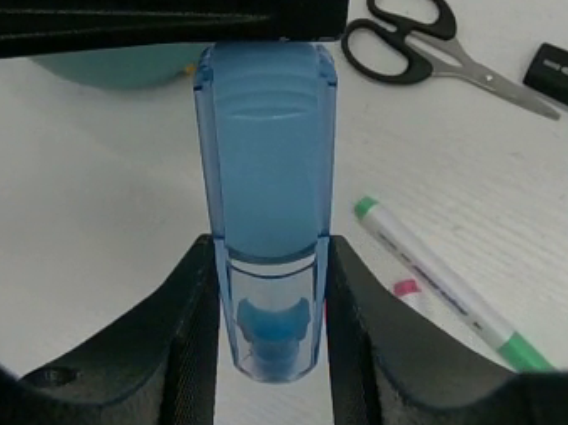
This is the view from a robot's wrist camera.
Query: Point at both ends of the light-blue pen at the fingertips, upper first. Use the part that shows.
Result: (265,43) and (279,383)
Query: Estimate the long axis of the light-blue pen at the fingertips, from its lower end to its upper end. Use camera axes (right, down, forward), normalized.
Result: [-0.03, -0.86, -0.51]
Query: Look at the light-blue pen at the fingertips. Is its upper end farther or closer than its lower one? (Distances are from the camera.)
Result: closer
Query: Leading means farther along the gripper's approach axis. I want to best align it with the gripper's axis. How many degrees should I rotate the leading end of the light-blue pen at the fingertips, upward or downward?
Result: turn it downward by 66 degrees
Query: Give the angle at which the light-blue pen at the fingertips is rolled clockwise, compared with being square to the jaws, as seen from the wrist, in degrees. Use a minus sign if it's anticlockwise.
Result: -2
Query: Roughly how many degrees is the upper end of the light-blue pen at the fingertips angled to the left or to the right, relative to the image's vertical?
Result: to the left by 2 degrees
